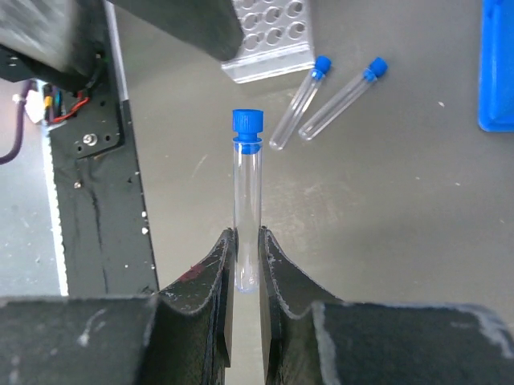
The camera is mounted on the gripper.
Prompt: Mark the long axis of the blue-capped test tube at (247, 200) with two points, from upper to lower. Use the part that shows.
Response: (247, 110) and (248, 292)

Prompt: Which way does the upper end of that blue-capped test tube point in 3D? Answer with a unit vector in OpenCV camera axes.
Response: [0.01, -0.92, -0.40]

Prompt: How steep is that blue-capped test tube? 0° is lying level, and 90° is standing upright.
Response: 26 degrees

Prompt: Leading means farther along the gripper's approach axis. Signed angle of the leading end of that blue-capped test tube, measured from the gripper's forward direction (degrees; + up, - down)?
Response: 64

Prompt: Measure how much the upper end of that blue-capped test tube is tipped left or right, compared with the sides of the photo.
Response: 0 degrees

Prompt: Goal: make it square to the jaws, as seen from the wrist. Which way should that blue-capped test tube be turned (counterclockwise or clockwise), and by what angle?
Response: 0 degrees

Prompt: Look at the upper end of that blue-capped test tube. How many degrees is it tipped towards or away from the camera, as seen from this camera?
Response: 27 degrees towards the camera

